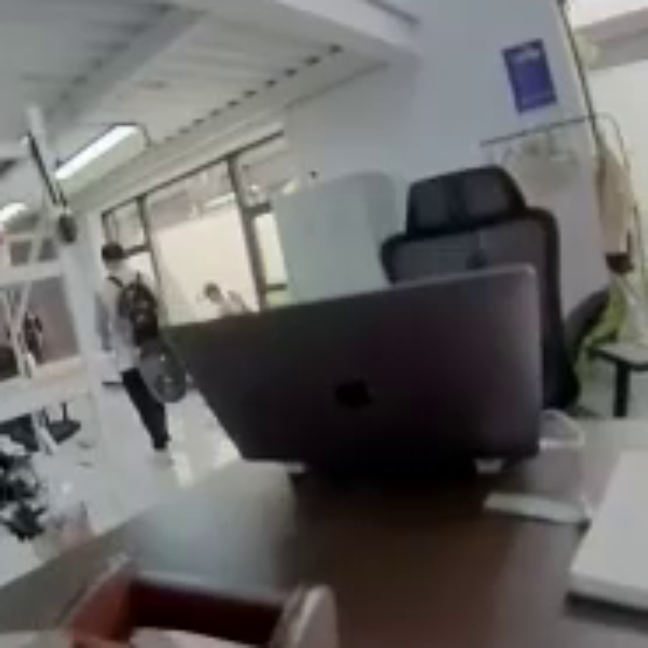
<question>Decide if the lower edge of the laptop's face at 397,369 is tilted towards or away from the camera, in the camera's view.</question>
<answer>away</answer>
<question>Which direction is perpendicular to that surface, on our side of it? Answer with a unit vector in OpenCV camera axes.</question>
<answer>[-0.13, 0.71, -0.69]</answer>
